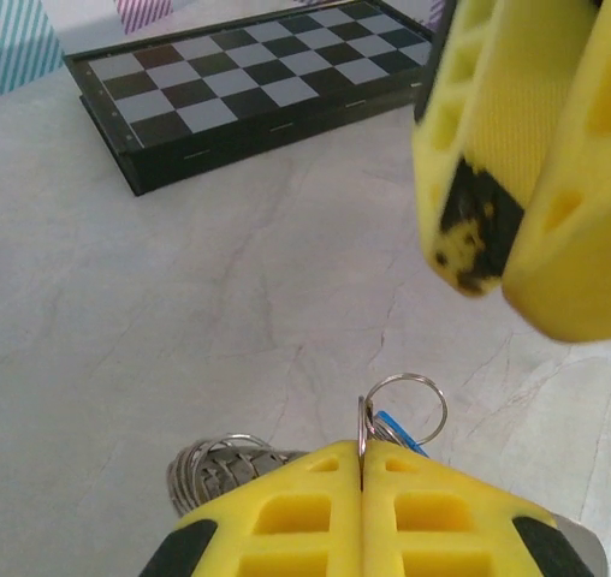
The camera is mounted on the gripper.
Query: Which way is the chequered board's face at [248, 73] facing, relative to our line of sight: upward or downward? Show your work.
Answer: Normal (right, down, forward): x=-0.04, y=-0.62, z=-0.78
Result: up
